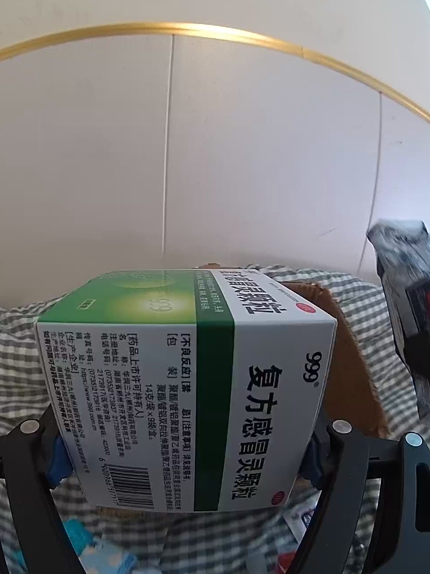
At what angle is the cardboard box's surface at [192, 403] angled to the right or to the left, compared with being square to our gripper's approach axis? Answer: Left by 1°
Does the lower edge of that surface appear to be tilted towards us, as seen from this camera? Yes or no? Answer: No
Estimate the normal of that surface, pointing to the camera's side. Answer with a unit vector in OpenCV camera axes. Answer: x=0.09, y=0.19, z=-0.98
